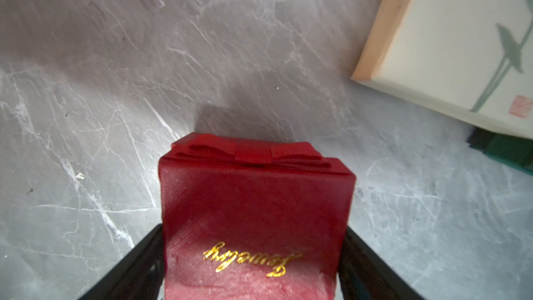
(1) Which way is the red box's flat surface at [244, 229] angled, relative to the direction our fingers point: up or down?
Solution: up
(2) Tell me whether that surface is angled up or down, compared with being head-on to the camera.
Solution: down
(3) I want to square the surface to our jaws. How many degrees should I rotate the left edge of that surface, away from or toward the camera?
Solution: turn it toward the camera by 1°
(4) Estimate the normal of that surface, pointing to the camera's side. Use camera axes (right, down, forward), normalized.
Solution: [0.05, 0.31, -0.95]
